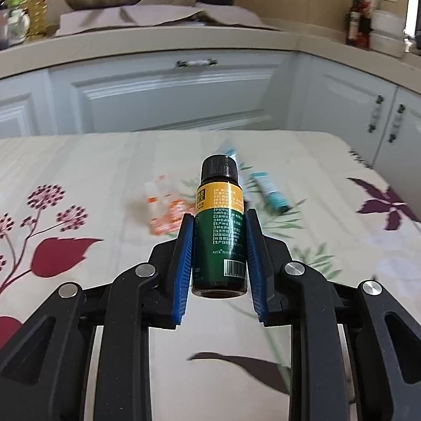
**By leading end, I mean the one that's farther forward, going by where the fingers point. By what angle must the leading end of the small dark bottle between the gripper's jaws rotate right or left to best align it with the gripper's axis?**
Turn it left by 1 degree

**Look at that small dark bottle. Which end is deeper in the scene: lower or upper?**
Upper

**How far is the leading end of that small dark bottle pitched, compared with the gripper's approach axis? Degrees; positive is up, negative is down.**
31

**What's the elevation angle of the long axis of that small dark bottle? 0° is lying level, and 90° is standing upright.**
15 degrees

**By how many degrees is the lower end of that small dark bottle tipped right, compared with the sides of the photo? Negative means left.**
0

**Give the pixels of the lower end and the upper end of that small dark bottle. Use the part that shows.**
column 217, row 298 and column 218, row 154

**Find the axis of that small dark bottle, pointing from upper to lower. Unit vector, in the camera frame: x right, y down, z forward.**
[-0.02, 0.85, -0.53]

